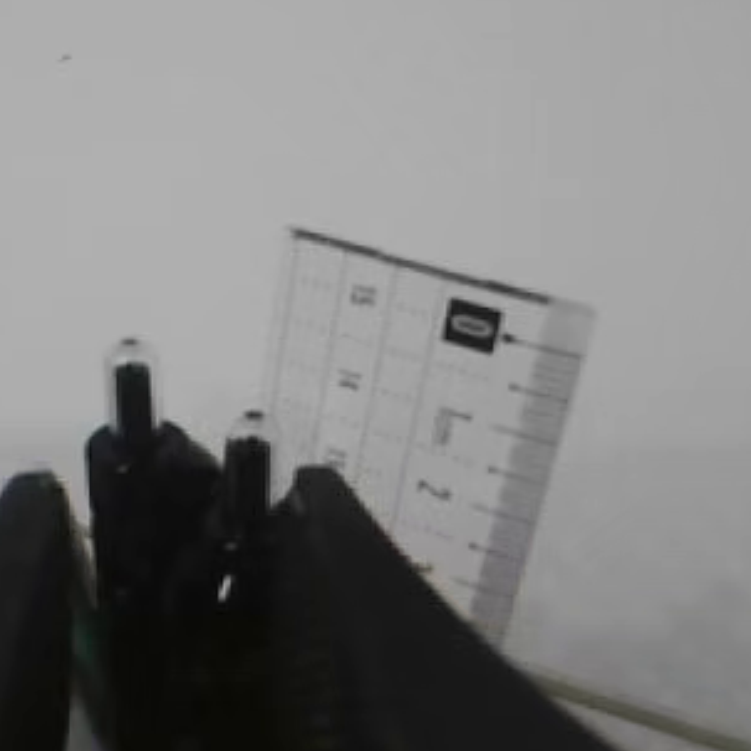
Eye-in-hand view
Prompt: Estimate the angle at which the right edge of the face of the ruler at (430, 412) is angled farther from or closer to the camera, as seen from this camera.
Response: closer to the camera by 17 deg

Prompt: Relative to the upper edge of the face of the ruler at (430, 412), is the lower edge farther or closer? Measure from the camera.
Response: farther

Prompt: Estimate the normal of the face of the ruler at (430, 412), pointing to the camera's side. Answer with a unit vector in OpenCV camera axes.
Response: [-0.28, 0.49, -0.82]

